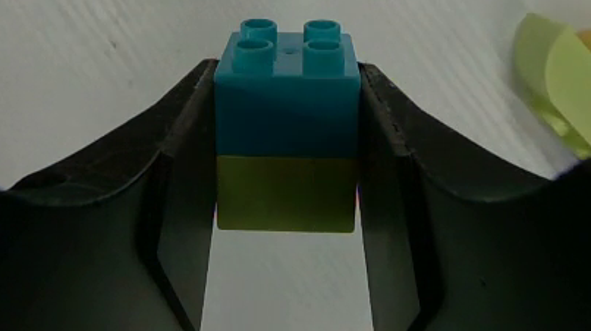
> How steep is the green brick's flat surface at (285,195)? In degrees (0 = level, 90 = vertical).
9°
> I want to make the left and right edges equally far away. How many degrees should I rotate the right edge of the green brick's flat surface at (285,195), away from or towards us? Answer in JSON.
{"turn": "away", "degrees": 3}
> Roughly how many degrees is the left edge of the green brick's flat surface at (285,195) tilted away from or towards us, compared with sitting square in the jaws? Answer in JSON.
{"direction": "away", "degrees": 1}
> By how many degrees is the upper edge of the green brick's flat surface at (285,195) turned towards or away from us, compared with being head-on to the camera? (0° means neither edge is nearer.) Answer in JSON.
{"direction": "towards", "degrees": 34}
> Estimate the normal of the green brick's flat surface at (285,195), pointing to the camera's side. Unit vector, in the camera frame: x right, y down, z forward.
x=-0.03, y=0.52, z=-0.85
